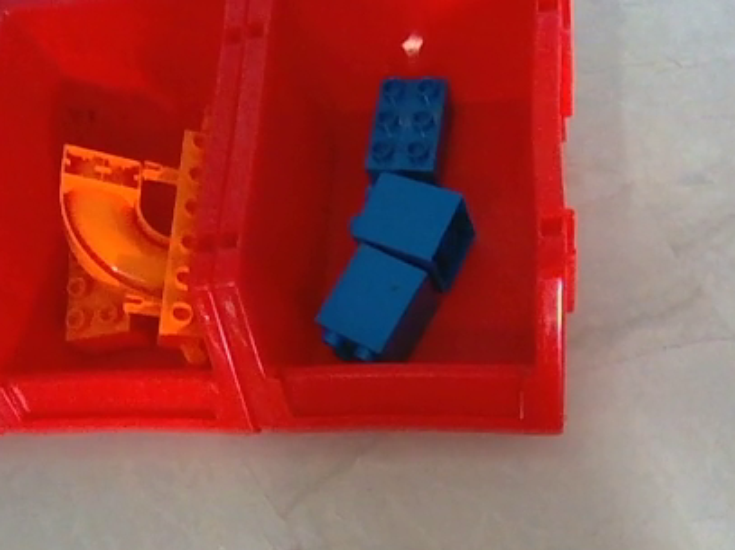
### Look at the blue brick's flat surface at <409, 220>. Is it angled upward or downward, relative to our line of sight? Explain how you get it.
Normal (right, down, forward): (-0.29, -0.46, -0.84)
Result: Upward

